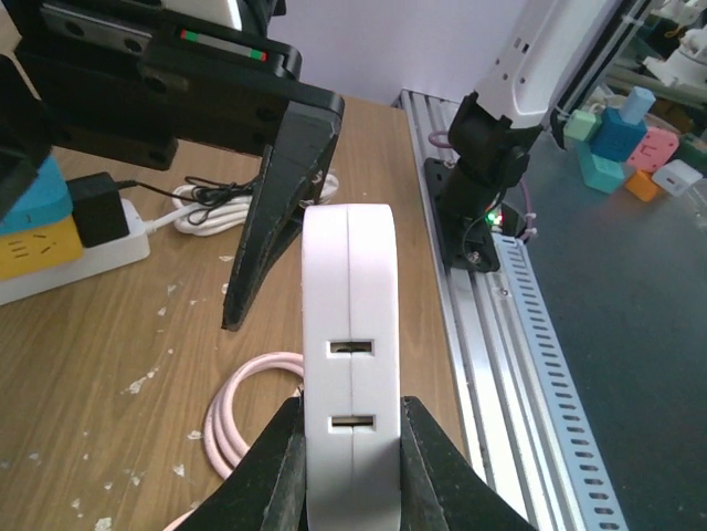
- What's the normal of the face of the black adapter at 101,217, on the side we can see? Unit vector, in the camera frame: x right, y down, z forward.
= x=0.67, y=0.64, z=-0.38
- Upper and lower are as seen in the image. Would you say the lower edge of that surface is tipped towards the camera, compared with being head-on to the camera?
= No
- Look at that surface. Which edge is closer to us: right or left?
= The left edge
